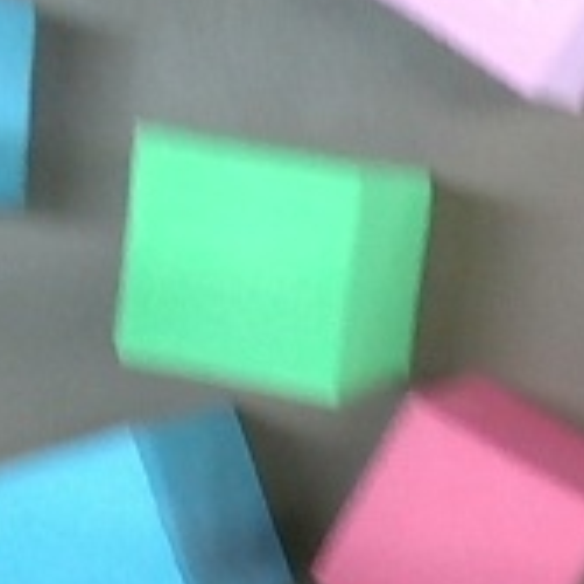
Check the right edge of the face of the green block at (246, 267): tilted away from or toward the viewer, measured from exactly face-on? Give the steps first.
Normal (right, down, forward): (-0.39, 0.06, -0.92)
Result: Toward the viewer
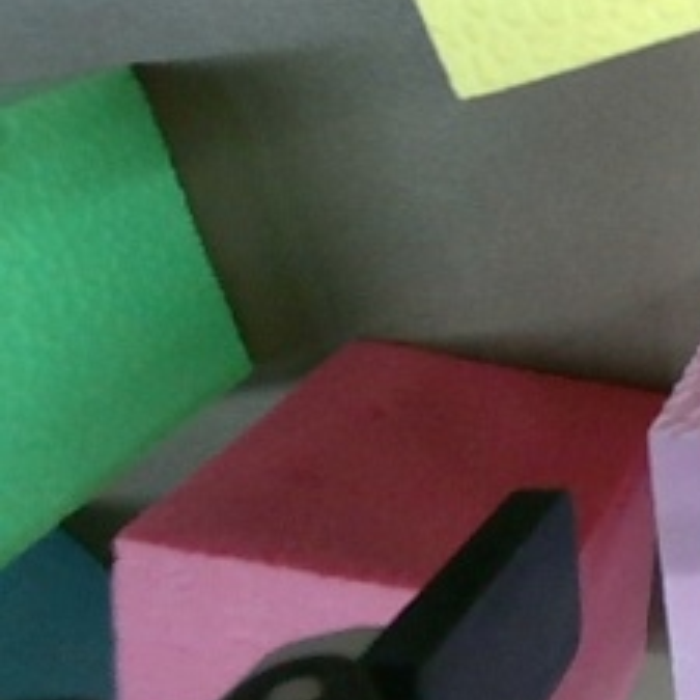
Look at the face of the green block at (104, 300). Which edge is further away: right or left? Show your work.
Normal (right, down, forward): (0.82, -0.09, -0.56)
Result: The right edge
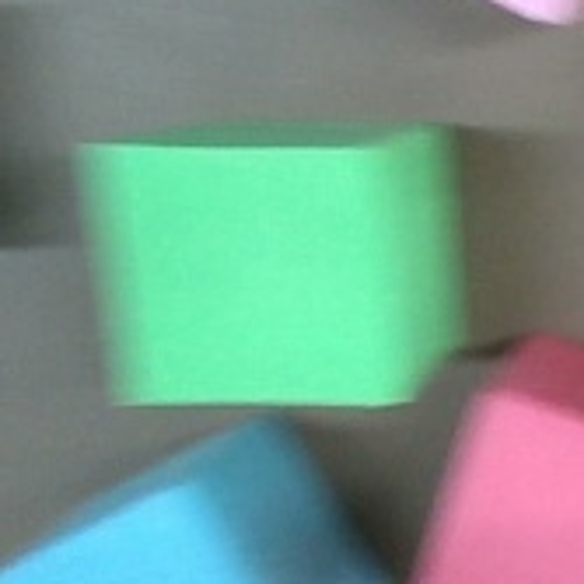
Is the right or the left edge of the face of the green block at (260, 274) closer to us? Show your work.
Normal (right, down, forward): (-0.32, 0.20, -0.93)
Result: The right edge
